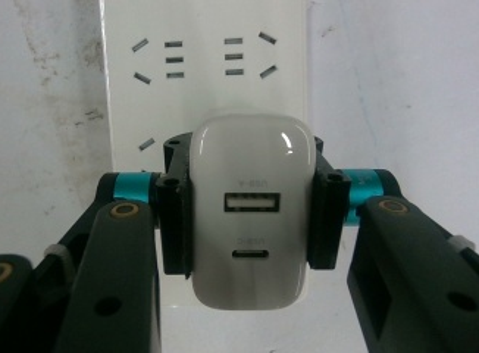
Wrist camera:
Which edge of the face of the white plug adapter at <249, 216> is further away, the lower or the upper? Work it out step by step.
Normal (right, down, forward): x=0.05, y=0.23, z=-0.97
Result: Lower.

